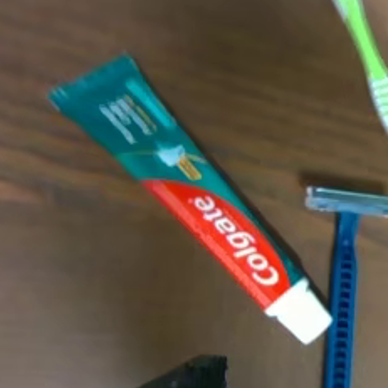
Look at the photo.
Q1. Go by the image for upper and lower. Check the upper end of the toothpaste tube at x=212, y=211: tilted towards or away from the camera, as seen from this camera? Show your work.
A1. Ends: upper x=87, y=70; lower x=321, y=333
Axis, lower to upper (right, down, forward): (-0.61, -0.76, 0.25)
Result: away from the camera

